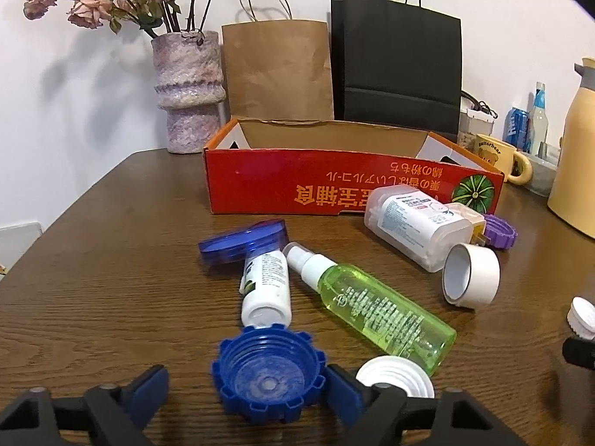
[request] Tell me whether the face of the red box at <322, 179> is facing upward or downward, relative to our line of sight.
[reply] Down.
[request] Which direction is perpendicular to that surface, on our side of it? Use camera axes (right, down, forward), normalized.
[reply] [0.04, 0.48, -0.87]
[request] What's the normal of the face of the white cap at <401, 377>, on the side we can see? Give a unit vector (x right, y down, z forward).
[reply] [0.06, -0.88, -0.47]
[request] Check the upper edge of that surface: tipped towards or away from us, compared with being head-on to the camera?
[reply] Away.
